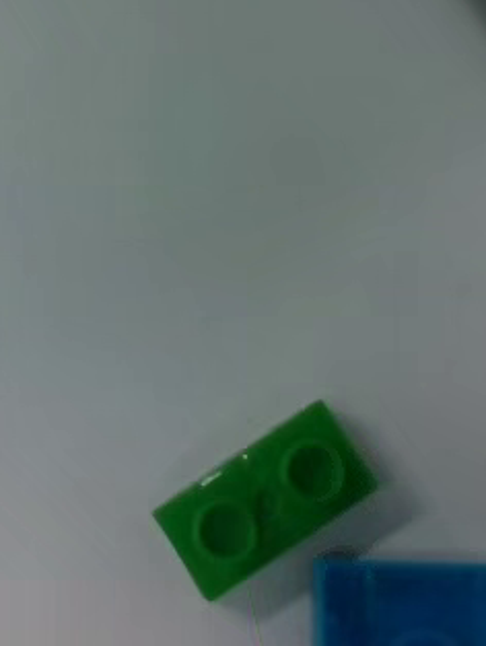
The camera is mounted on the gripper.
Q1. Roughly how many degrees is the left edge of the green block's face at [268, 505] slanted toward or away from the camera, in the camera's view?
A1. 4° toward the camera

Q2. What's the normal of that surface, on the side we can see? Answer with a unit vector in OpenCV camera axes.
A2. (0.06, -0.15, -0.99)

